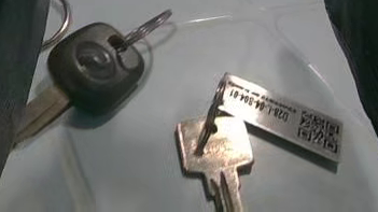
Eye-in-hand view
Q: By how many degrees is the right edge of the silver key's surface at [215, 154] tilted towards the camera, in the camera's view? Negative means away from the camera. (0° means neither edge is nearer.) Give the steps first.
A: Normal (right, down, forward): x=0.13, y=-0.56, z=-0.82
Result: -11
